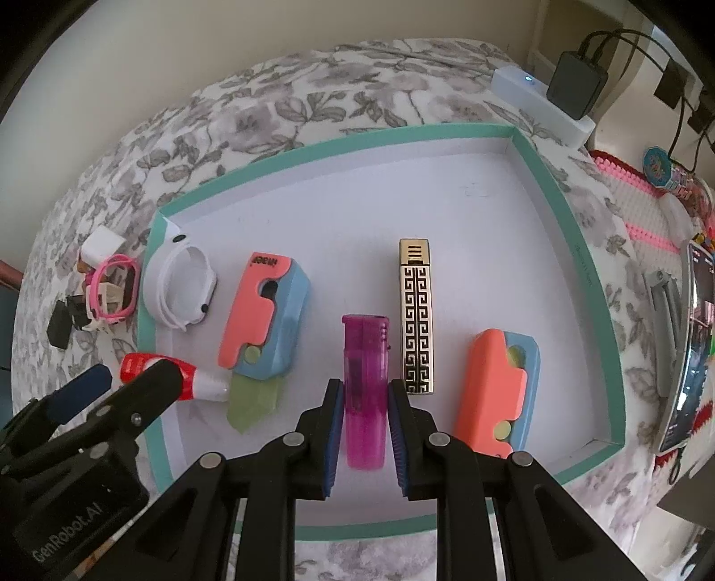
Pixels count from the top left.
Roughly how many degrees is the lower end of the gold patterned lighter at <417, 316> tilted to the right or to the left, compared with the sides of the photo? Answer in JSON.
{"direction": "right", "degrees": 2}
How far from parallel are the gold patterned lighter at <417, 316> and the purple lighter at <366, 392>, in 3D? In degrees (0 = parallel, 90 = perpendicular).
10°
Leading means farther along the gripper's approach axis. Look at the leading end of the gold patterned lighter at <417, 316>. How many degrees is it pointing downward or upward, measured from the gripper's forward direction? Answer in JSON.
{"direction": "up", "degrees": 63}
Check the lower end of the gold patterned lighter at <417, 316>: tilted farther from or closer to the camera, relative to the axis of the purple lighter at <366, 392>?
closer
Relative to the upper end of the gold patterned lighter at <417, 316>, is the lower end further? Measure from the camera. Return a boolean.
false
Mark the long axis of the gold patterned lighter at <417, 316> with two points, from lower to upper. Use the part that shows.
<417, 394> and <413, 238>
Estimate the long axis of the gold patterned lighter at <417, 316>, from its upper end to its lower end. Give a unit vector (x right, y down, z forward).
(-0.02, 0.95, -0.30)
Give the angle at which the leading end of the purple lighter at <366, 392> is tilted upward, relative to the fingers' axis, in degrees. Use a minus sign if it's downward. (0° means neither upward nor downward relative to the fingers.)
72
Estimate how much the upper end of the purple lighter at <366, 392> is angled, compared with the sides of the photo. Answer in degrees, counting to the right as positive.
-2
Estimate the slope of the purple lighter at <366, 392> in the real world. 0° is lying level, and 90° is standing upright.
11°
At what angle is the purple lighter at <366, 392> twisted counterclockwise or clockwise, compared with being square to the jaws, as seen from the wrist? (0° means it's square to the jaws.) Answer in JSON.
{"direction": "CCW", "degrees": 2}
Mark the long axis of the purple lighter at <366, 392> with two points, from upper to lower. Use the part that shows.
<364, 314> and <368, 469>
